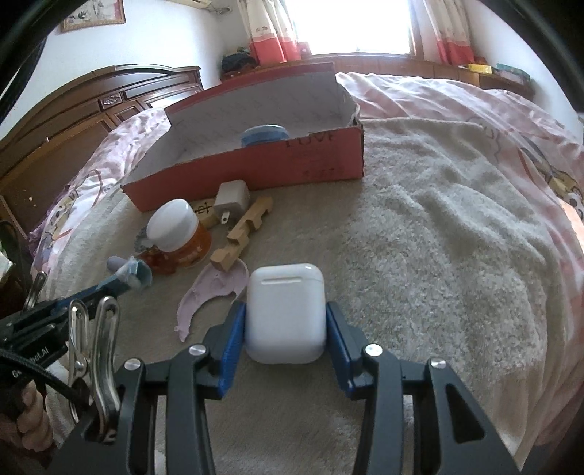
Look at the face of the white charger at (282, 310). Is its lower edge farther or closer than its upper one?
closer
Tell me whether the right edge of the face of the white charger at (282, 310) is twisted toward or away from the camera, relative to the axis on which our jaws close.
toward
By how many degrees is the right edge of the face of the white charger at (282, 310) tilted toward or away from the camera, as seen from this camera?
toward by 11°
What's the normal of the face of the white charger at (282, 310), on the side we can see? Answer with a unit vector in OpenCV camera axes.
x=-0.15, y=-0.59, z=-0.79
